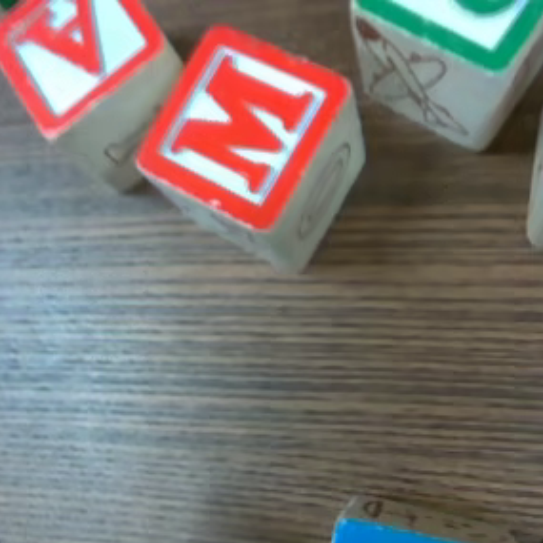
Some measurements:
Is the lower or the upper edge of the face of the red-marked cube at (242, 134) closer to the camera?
Lower.
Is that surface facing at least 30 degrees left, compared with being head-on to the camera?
Nope.
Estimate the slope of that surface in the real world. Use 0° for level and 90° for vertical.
1 degree.
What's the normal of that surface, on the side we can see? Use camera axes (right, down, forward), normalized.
x=-0.22, y=-0.22, z=-0.95
